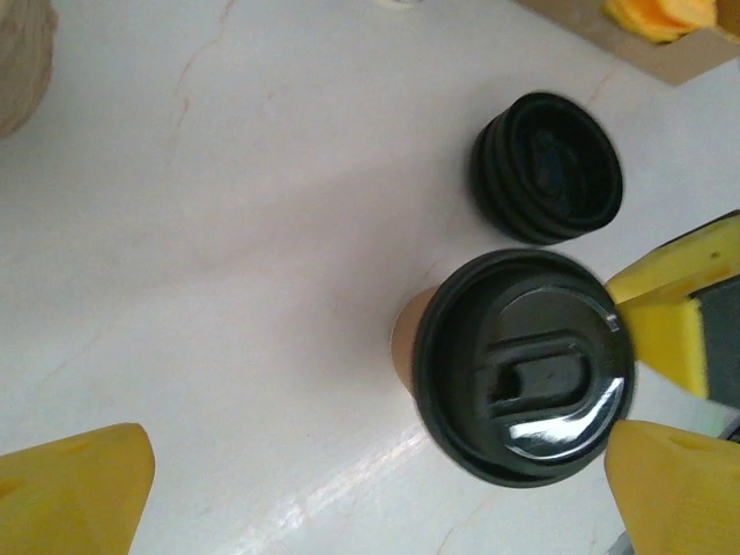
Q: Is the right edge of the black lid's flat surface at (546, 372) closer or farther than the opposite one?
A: farther
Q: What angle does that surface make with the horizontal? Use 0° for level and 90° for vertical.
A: 7 degrees
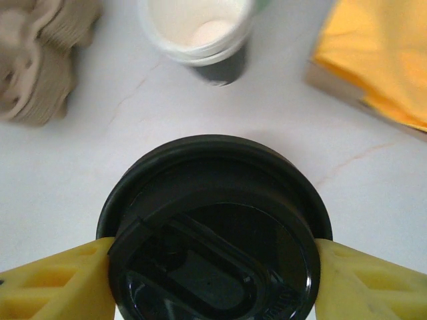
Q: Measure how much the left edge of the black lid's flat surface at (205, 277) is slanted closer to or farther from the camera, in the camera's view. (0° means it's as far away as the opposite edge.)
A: 1 degree closer to the camera
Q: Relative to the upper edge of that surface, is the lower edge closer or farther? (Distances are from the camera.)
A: farther
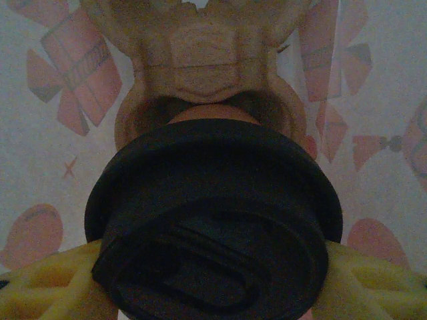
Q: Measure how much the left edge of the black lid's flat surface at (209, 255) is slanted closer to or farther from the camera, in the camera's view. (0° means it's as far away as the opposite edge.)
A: 4 degrees closer to the camera
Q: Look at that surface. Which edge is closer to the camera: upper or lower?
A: the upper edge
